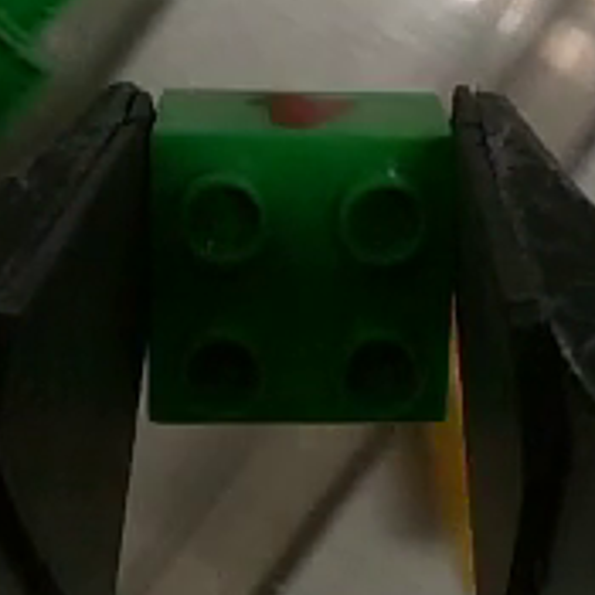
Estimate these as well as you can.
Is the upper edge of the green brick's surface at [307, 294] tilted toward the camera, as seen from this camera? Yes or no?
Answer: Yes.
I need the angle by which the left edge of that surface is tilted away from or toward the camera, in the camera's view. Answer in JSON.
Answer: {"direction": "toward", "degrees": 2}
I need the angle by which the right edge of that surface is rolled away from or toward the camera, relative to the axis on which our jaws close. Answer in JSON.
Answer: {"direction": "away", "degrees": 4}
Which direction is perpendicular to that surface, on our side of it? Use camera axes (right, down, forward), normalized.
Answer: (0.02, 0.38, -0.92)
